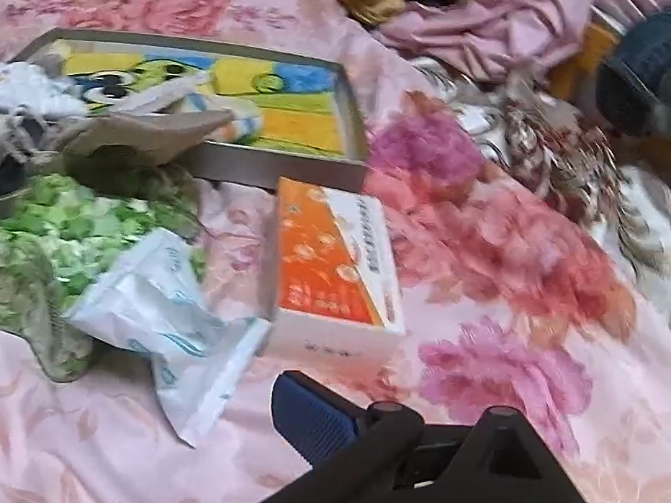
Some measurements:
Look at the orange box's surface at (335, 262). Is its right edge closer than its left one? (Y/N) N
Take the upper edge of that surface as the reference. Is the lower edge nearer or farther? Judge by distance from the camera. Nearer
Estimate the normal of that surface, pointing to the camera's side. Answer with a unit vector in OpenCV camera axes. (0.31, -0.73, -0.61)
